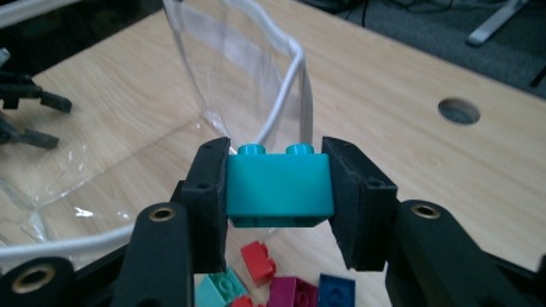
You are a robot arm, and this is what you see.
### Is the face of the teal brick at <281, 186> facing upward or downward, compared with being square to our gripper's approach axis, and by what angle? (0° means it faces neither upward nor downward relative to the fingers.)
Up by 41 degrees.

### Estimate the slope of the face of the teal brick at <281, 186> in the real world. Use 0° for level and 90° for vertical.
16 degrees.

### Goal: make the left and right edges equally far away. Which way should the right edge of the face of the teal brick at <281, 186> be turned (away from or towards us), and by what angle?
Turn it towards us by 7 degrees.

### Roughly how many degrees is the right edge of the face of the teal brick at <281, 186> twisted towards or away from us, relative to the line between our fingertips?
Away by 1 degree.

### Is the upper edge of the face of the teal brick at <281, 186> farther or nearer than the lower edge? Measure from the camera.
Farther.

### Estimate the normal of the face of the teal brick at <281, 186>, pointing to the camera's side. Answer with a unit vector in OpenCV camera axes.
[0.09, -0.35, -0.93]

